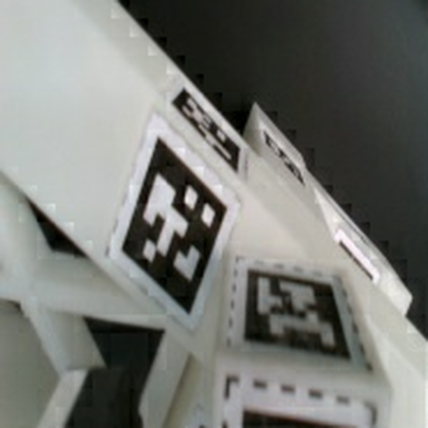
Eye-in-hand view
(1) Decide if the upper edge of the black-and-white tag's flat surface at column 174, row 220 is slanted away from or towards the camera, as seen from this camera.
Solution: towards the camera
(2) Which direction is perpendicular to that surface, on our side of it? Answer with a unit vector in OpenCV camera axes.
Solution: x=-0.08, y=0.30, z=-0.95
